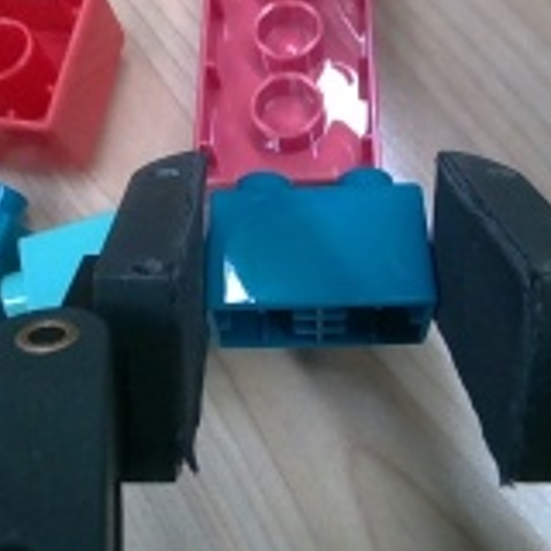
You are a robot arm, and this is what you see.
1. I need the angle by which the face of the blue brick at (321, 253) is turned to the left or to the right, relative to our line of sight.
right by 3°
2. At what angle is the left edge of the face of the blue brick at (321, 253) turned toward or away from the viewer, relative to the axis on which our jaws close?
away by 2°
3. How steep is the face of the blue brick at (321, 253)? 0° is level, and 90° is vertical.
8°
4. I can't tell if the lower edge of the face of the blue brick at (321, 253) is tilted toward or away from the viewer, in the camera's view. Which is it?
toward
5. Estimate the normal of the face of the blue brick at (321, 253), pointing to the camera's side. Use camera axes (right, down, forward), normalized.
x=0.00, y=-0.36, z=-0.93
